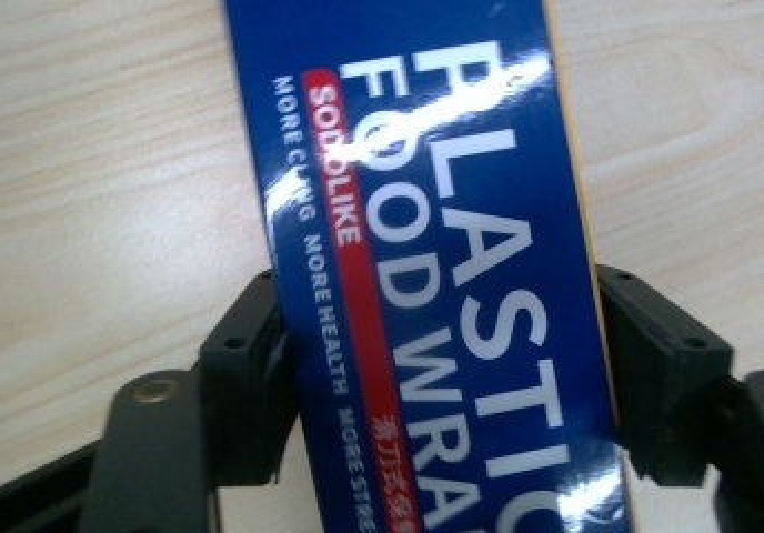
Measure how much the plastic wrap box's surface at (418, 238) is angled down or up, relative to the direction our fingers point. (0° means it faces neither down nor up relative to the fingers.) up by 14°
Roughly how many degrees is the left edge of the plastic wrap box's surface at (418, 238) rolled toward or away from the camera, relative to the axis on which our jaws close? toward by 3°
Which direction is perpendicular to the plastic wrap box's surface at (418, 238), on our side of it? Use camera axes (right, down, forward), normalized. [0.02, 0.06, -1.00]
